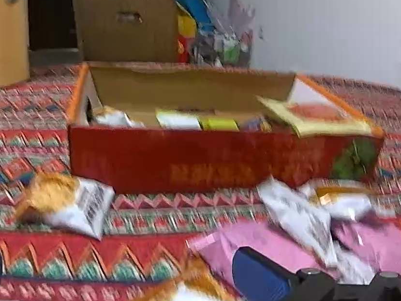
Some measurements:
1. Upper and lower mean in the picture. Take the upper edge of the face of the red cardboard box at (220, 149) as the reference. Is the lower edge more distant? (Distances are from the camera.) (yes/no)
yes
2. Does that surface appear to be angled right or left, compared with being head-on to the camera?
right
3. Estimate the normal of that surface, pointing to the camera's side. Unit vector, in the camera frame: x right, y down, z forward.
(0.21, 0.50, -0.84)
